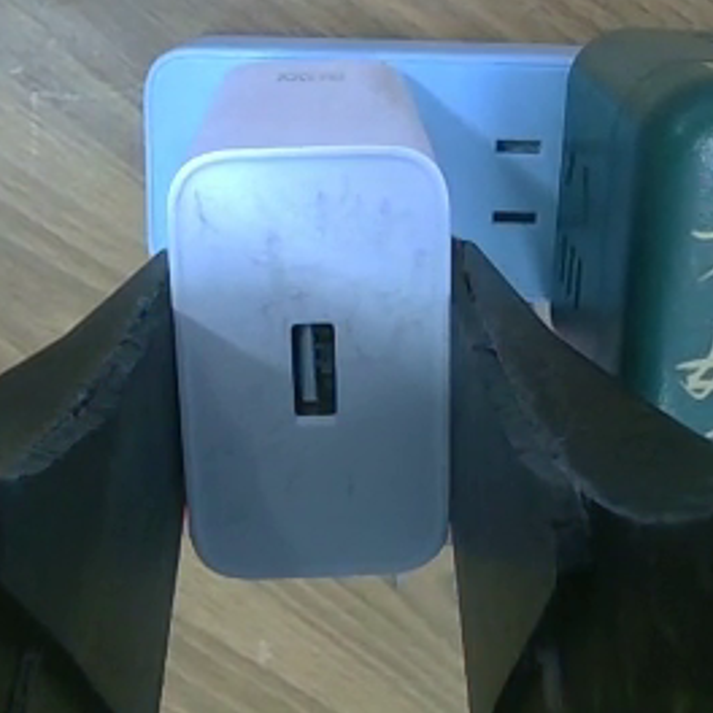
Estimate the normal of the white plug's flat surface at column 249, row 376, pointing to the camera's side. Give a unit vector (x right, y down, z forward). (0.04, 0.37, -0.93)
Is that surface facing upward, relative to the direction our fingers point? Yes
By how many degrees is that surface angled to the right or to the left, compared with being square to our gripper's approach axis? 3° right
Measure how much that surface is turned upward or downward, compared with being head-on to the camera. 22° down
